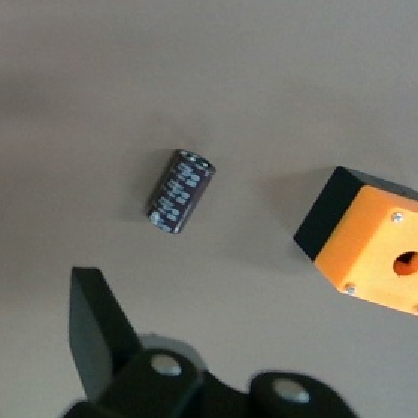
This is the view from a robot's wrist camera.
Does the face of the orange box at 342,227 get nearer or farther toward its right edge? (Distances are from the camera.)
Nearer.

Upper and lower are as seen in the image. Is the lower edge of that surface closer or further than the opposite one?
Closer.

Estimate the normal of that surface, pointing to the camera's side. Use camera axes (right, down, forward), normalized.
x=-0.82, y=-0.26, z=-0.52

